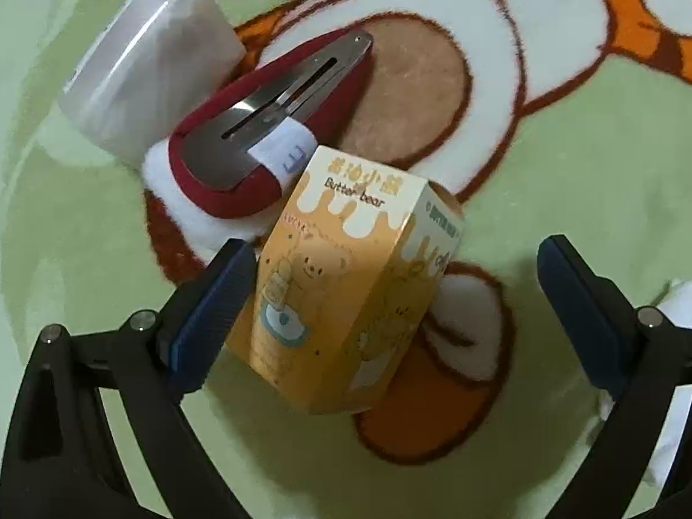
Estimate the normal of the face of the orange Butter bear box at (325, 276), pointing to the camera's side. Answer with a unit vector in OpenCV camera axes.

x=-0.43, y=-0.06, z=-0.90

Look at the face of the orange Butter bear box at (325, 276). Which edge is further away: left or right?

left

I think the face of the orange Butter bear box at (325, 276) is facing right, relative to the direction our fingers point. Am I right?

no

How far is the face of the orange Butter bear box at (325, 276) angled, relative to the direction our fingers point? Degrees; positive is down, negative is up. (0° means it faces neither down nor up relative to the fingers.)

-38

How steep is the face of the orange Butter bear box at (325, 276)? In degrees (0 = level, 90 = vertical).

19°

